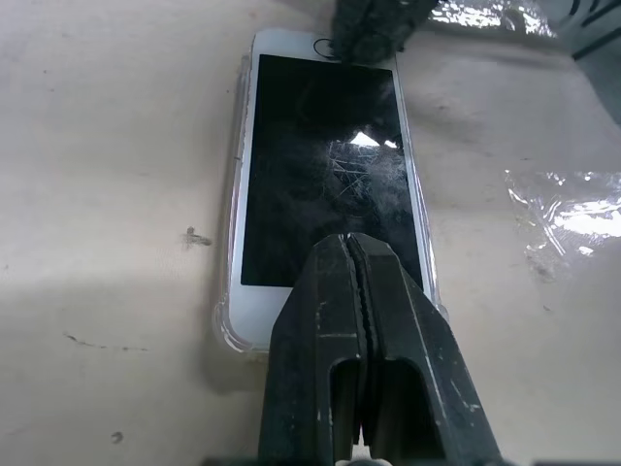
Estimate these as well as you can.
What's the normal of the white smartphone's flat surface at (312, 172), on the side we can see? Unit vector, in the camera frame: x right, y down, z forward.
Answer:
(0.17, -0.46, -0.87)
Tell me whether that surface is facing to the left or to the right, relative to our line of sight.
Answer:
right
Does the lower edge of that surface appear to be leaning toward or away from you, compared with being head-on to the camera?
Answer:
toward
